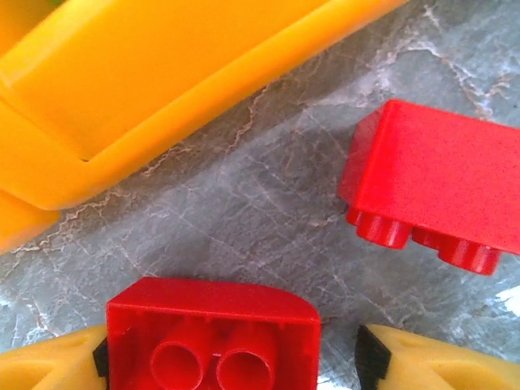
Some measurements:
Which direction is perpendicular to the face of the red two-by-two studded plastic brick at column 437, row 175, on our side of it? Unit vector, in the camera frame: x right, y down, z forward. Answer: (-0.10, 0.03, -1.00)
